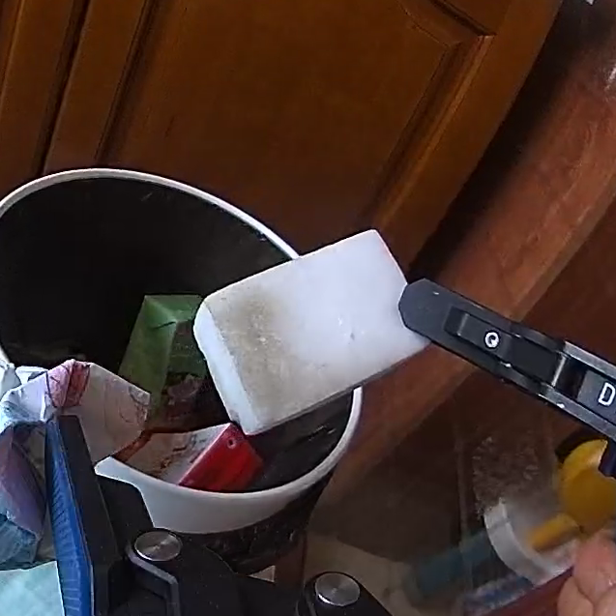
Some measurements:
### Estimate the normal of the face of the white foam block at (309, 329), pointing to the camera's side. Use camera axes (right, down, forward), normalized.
(0.40, -0.27, -0.88)

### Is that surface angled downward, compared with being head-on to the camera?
No.

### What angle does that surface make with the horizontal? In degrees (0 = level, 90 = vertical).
29°.

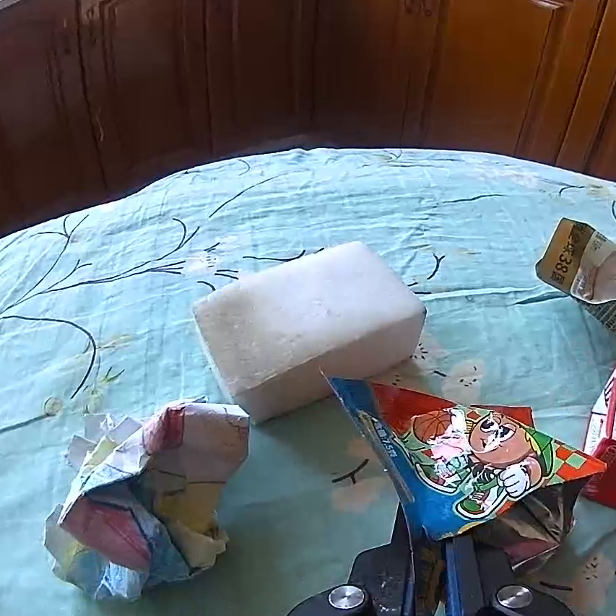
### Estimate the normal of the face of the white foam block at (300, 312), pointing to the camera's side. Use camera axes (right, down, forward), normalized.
(-0.01, -0.69, -0.73)

